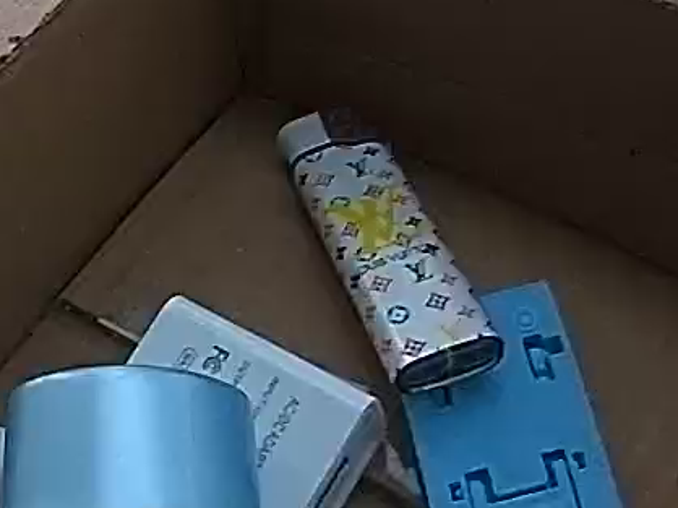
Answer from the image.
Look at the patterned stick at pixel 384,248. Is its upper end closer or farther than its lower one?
Farther

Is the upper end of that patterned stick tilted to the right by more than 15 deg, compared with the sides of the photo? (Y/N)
N

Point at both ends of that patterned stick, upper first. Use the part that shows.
305,113 and 458,386

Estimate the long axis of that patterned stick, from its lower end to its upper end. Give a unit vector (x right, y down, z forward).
[-0.33, -0.63, 0.71]

